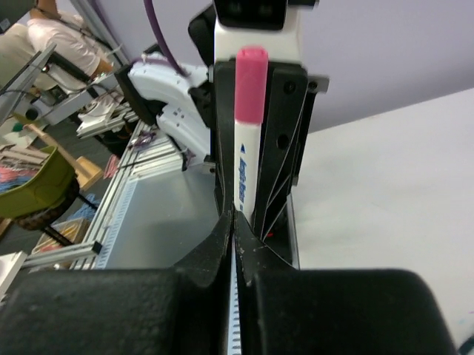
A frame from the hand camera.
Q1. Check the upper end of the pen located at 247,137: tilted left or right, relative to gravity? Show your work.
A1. Ends: upper 252,46; lower 242,222
Axis, lower to upper (right, down, forward): (0.02, -0.73, -0.69)
Up: (-0.37, -0.66, -0.66)
Result: right

